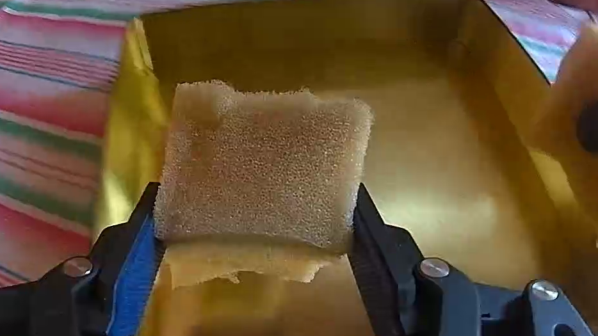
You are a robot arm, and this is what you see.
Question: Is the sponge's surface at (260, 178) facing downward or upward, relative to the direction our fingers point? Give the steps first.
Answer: Normal (right, down, forward): [0.16, -0.09, -0.98]
Fingers: [-0.12, -0.46, 0.88]
Result: up

